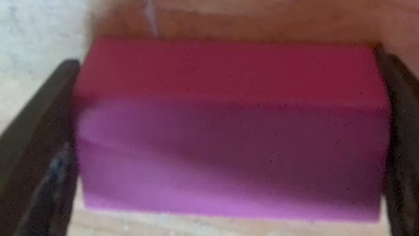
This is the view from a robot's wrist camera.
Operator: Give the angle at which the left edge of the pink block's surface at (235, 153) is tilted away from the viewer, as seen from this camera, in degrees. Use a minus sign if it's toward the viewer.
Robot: 2
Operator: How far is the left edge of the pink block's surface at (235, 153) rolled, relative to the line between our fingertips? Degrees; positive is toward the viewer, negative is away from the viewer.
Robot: -1
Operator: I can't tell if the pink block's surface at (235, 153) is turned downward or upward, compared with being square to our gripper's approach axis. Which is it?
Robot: upward
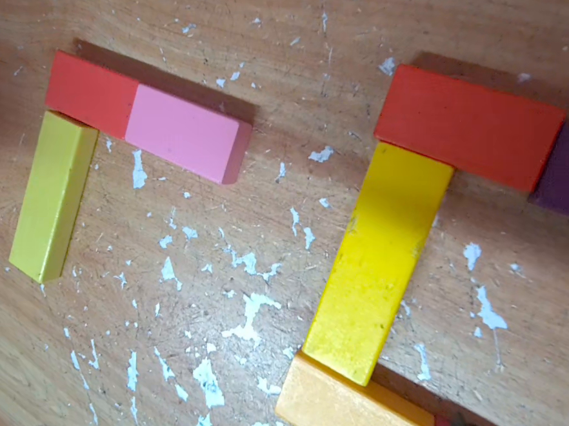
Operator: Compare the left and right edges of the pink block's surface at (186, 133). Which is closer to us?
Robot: the right edge
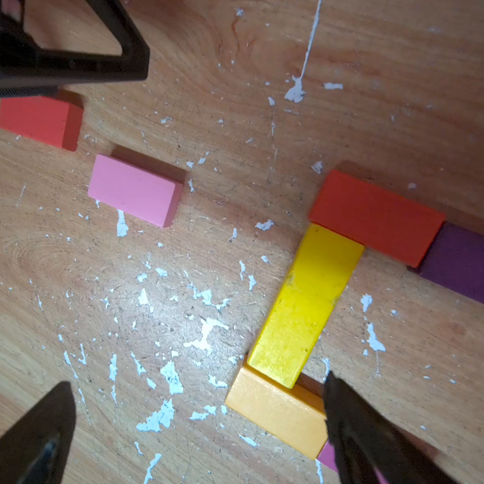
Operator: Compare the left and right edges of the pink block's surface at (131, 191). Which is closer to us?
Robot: the right edge
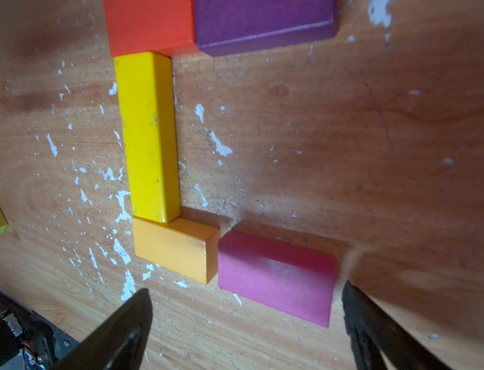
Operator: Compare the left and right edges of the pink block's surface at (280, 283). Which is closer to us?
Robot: the right edge
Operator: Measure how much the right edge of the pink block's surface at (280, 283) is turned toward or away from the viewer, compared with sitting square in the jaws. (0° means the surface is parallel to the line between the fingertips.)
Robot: 23° toward the viewer
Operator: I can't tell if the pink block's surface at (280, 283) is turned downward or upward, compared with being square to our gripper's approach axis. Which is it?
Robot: upward
